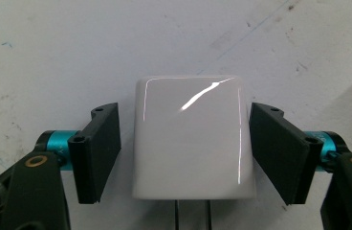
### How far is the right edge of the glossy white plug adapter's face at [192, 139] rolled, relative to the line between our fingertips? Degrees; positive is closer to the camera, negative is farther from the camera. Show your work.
Normal (right, down, forward): x=0.01, y=-0.29, z=-0.96
Line between the fingertips: x=1.00, y=0.00, z=0.05
Result: 2

